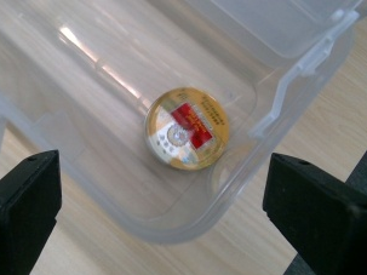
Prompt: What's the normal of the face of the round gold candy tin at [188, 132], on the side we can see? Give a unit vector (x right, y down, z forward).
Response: [0.14, -0.18, -0.97]

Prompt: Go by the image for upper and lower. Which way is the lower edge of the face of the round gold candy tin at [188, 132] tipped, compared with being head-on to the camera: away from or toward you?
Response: Toward me.

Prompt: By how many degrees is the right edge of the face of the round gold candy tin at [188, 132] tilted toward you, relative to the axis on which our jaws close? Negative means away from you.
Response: 3

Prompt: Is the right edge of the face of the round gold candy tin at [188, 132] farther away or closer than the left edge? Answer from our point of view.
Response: Farther away.

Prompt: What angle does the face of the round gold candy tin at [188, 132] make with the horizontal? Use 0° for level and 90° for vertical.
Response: 7°.

